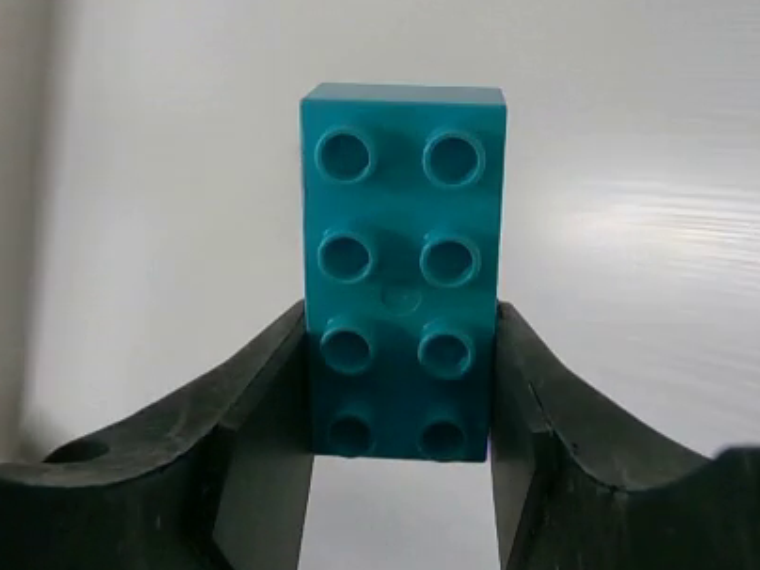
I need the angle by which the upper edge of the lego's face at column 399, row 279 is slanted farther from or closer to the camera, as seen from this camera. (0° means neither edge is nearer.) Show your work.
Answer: Normal (right, down, forward): x=-0.12, y=0.34, z=-0.93
Result: closer by 20 deg
